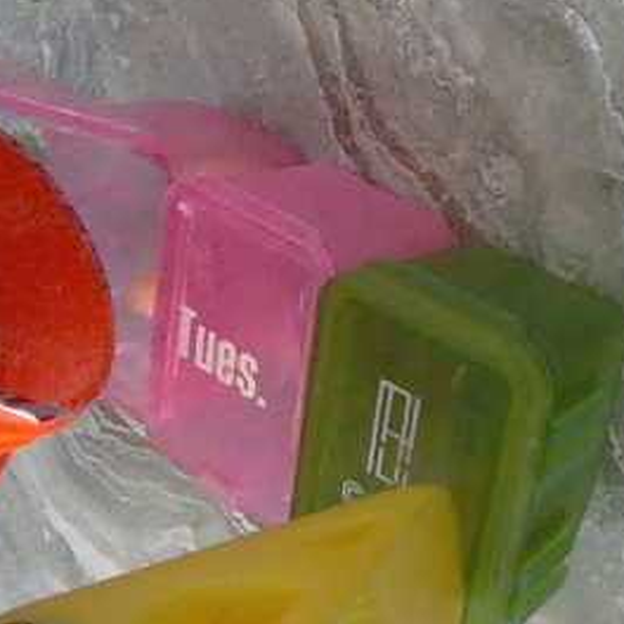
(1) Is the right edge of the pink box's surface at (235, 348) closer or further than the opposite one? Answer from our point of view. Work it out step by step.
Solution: Normal (right, down, forward): [-0.75, 0.19, -0.63]
Result: Closer
